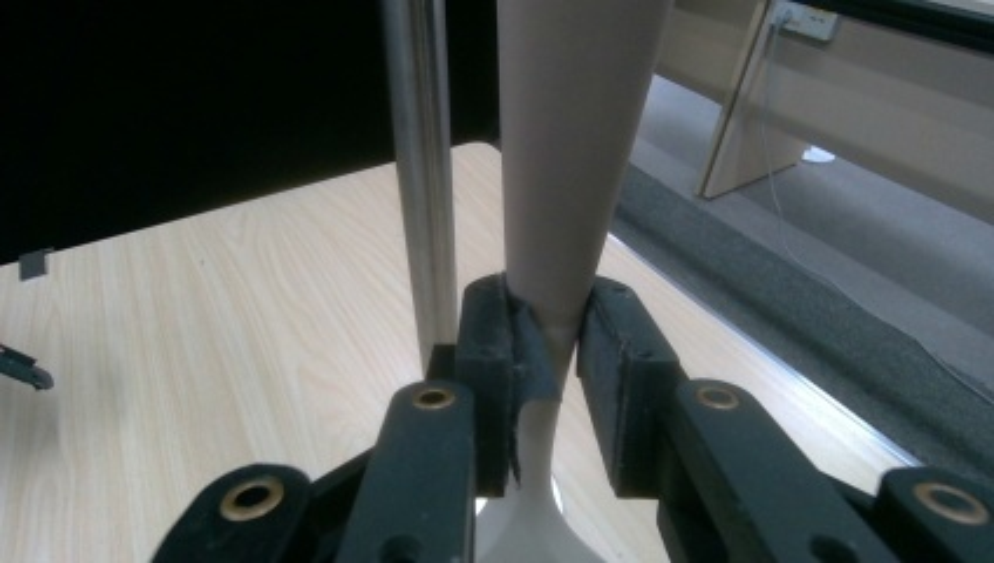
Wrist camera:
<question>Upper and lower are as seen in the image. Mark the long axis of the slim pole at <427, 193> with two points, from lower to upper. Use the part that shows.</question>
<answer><439, 365> and <413, 0></answer>
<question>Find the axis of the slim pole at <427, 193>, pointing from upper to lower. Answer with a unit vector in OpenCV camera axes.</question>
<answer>(-0.03, 0.76, 0.65)</answer>
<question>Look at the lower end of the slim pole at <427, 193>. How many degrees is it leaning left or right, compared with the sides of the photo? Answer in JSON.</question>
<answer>{"direction": "right", "degrees": 4}</answer>
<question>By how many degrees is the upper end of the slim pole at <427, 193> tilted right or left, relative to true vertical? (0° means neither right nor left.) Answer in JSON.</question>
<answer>{"direction": "left", "degrees": 1}</answer>
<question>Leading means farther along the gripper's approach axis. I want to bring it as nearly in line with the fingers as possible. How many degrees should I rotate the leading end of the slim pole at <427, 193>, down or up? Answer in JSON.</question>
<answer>{"turn": "up", "degrees": 67}</answer>
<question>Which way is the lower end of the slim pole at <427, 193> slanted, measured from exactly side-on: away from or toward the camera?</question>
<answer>away</answer>
